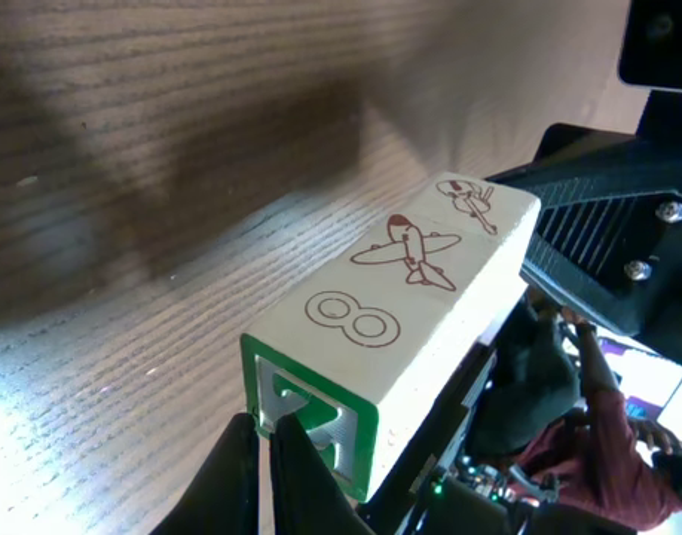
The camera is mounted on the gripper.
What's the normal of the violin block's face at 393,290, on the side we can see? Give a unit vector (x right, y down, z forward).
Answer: [0.14, -0.75, -0.65]
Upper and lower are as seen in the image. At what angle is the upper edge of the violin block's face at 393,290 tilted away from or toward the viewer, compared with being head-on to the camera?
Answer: away by 47 degrees
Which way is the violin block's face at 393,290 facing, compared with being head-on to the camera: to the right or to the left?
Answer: right
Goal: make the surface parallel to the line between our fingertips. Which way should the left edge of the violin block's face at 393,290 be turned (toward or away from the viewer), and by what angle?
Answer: turn it away from the viewer by 2 degrees
